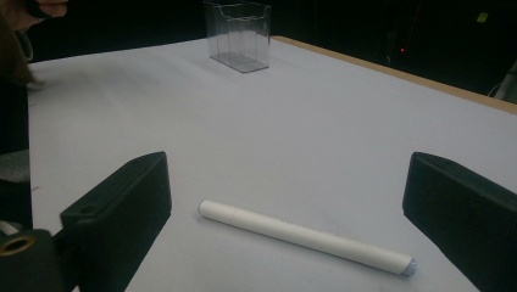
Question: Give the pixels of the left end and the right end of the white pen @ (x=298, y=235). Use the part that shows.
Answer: (x=199, y=206) and (x=415, y=268)

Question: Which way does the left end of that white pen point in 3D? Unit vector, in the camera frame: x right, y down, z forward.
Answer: x=-0.94, y=-0.19, z=0.27

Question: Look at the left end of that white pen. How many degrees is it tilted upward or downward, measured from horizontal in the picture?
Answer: Upward by 16 deg.

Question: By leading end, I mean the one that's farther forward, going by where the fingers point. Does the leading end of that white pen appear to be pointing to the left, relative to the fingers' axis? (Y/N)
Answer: Y

